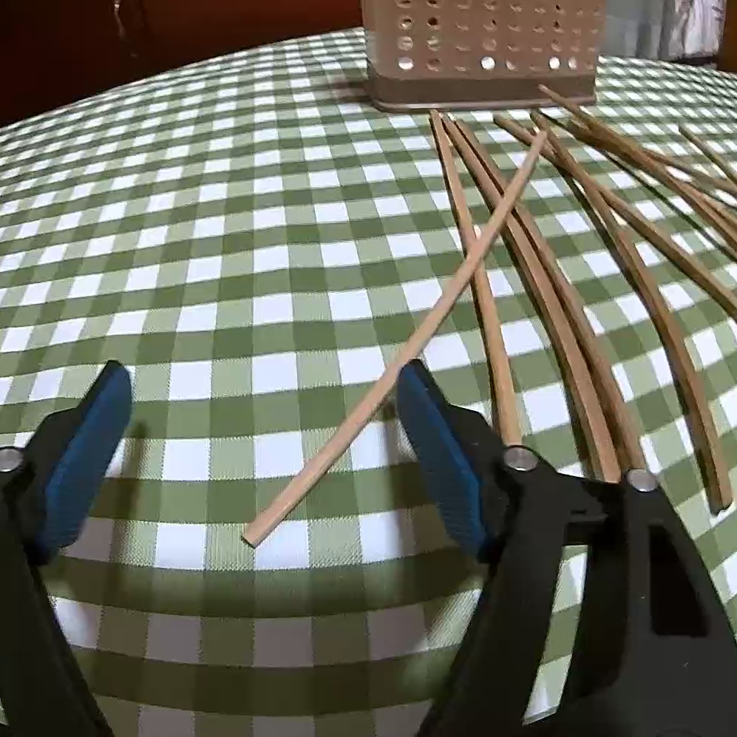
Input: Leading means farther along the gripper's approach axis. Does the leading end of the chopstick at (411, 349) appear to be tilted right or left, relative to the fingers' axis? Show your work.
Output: Ends: upper (545, 134); lower (246, 542)
Axis, lower to upper (right, down, forward): x=0.57, y=-0.71, z=0.42
Fingers: x=-0.22, y=-0.49, z=0.84
Result: Right
